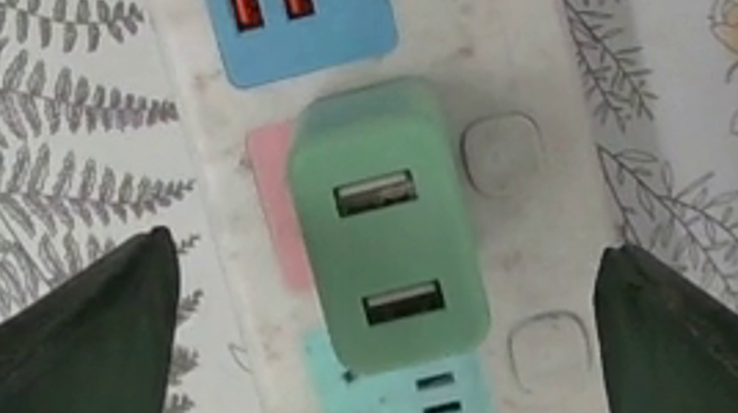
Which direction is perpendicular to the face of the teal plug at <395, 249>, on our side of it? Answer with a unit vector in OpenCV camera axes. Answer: [0.00, 0.24, -0.97]
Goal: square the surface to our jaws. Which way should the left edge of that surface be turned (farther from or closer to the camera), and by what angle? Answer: turn it 2 degrees farther from the camera
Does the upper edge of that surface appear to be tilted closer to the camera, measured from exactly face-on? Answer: yes
